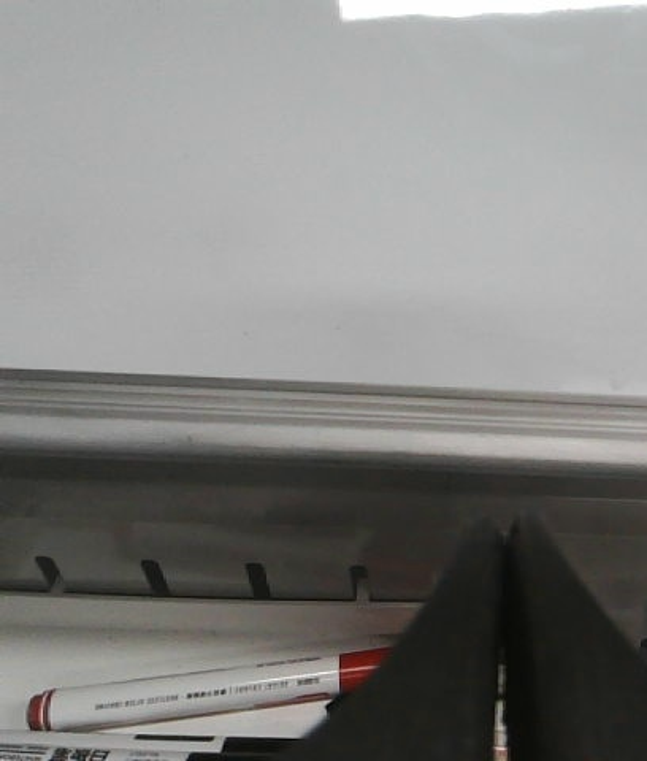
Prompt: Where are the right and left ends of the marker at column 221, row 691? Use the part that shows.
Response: column 390, row 667 and column 26, row 717

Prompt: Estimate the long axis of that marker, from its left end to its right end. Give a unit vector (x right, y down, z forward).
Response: x=1.00, y=-0.06, z=-0.03

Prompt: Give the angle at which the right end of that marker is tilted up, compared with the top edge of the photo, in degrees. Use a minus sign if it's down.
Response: 8

